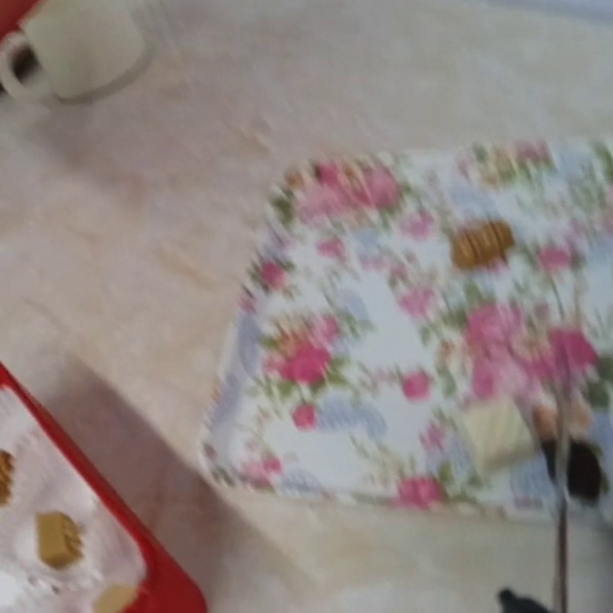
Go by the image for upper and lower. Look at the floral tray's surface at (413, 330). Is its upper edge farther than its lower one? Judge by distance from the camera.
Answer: Yes.
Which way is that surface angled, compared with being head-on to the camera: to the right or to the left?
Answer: To the left.
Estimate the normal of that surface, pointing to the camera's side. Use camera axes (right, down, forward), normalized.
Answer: [-0.25, -0.62, -0.75]
